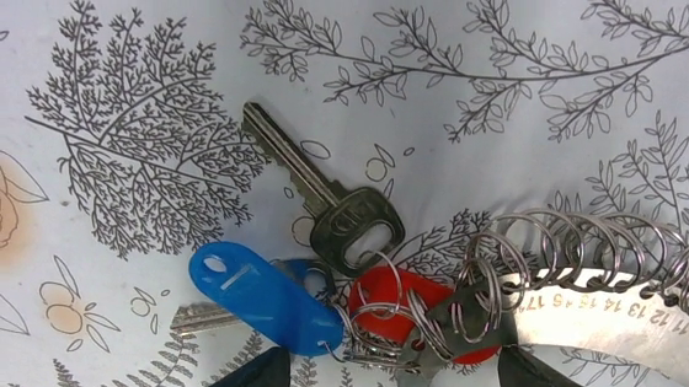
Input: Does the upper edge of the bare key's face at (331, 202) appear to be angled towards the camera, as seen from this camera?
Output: Yes.
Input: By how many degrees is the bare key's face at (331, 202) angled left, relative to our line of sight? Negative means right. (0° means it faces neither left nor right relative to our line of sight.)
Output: 5
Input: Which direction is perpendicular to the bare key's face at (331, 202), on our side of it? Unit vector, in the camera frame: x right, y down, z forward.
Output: (-0.06, 0.16, -0.99)
